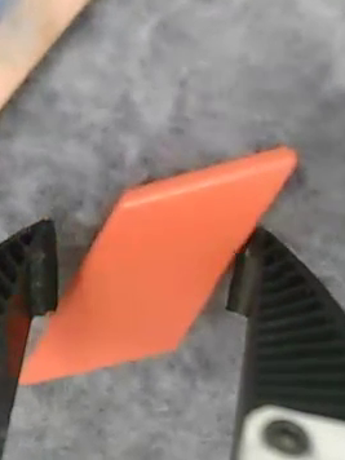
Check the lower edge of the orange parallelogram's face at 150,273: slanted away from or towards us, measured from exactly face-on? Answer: away
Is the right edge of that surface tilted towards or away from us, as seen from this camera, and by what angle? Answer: 6° away
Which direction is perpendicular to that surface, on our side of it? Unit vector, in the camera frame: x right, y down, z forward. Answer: x=0.13, y=0.51, z=-0.85
